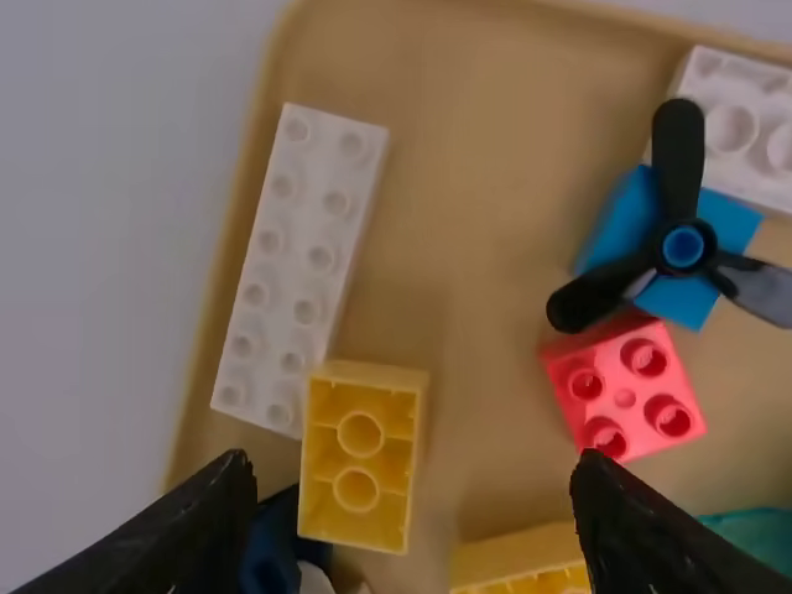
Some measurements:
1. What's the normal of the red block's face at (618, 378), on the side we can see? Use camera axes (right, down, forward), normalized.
[-0.16, 0.02, -0.99]
